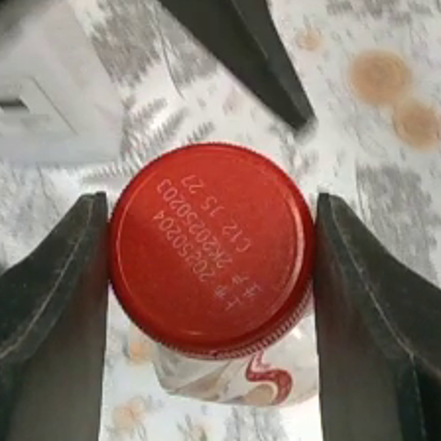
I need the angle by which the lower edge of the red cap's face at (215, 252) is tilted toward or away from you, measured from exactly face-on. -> toward by 12°
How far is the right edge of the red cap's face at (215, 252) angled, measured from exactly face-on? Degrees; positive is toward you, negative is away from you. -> 6
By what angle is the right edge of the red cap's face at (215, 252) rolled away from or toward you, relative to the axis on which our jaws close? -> toward by 5°
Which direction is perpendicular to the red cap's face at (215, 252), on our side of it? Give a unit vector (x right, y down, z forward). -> (-0.10, -0.25, -0.96)
